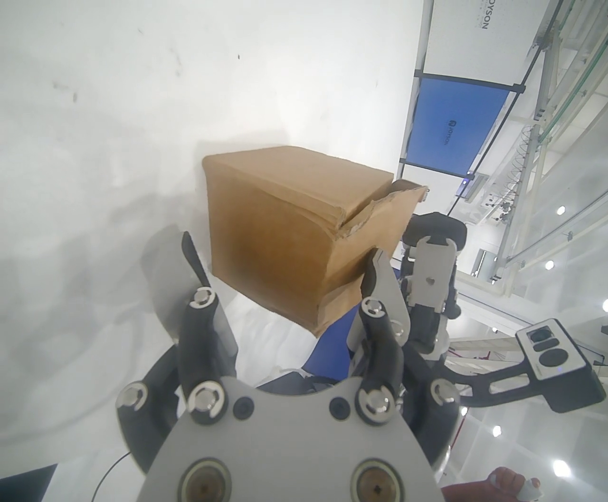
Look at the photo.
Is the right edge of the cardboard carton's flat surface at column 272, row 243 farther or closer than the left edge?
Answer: Closer.
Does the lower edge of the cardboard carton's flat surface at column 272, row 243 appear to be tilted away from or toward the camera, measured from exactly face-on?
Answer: Away.
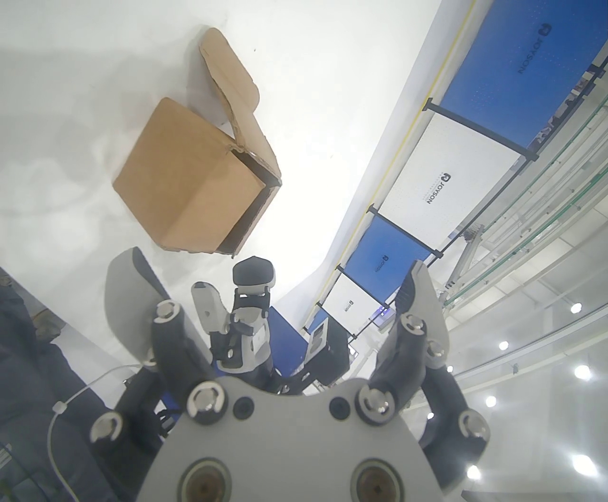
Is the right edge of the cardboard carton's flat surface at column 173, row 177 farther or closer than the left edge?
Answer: Closer.
